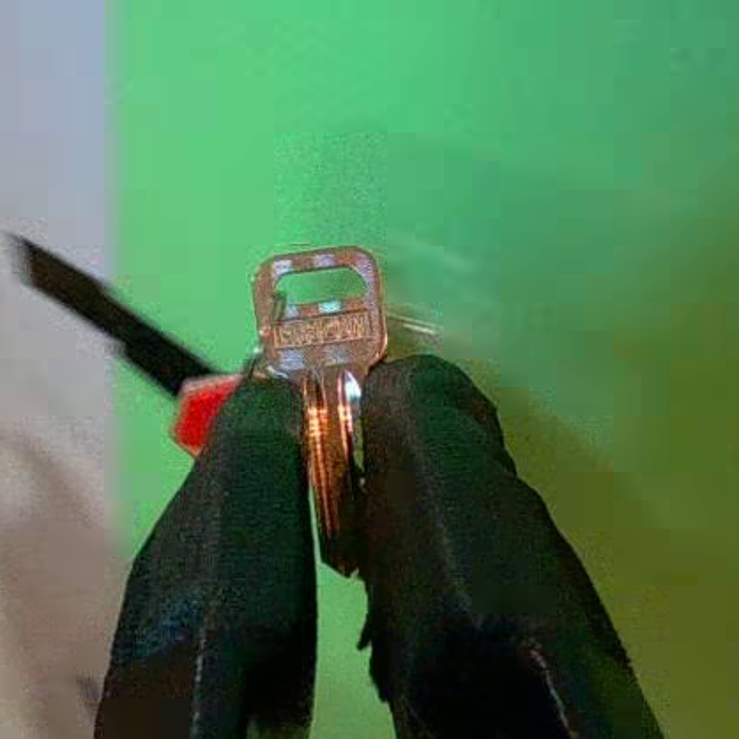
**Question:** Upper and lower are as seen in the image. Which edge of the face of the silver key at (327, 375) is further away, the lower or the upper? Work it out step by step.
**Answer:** Normal (right, down, forward): [0.12, -0.21, -0.97]
Result: upper

